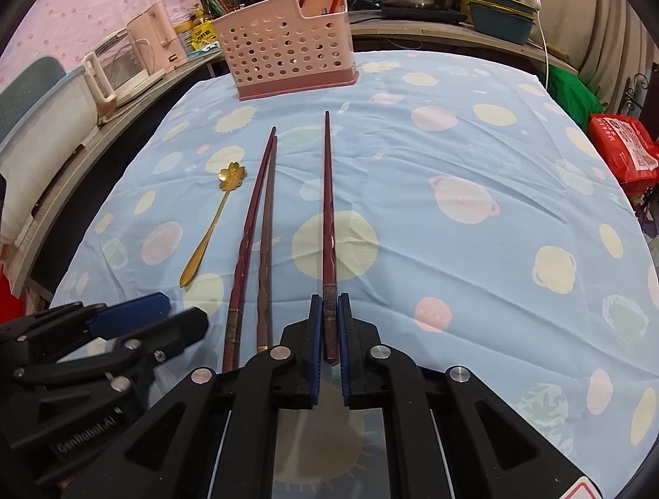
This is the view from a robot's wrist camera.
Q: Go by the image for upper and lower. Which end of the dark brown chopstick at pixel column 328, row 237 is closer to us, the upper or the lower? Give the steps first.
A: Ends: upper column 326, row 111; lower column 331, row 364
Axis, lower to upper (right, down, forward): x=-0.02, y=-0.82, z=0.57
Result: the lower end
